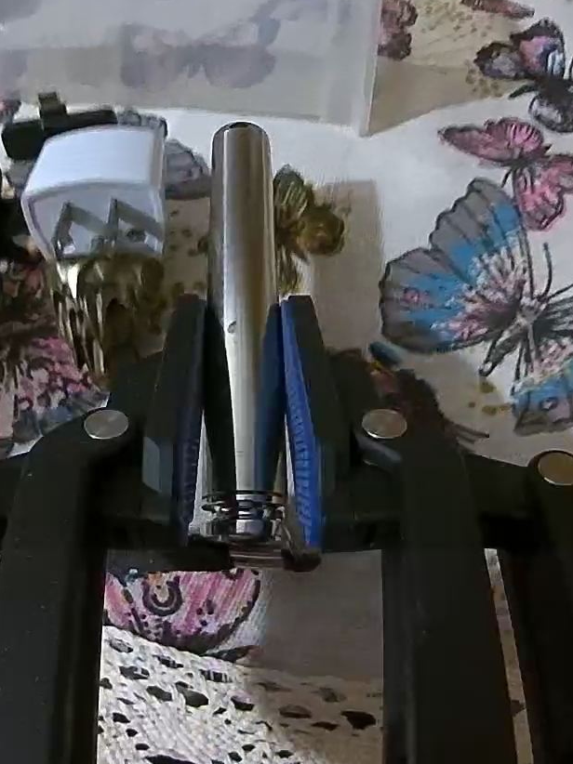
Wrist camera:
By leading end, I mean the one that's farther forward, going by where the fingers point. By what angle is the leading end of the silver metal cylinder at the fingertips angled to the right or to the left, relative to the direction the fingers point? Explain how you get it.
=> Ends: upper (x=239, y=123); lower (x=240, y=542)
Axis, lower to upper (right, down, forward): [-0.05, -0.93, 0.37]
Fingers: [-0.08, -0.58, 0.81]
Result: 0 deg
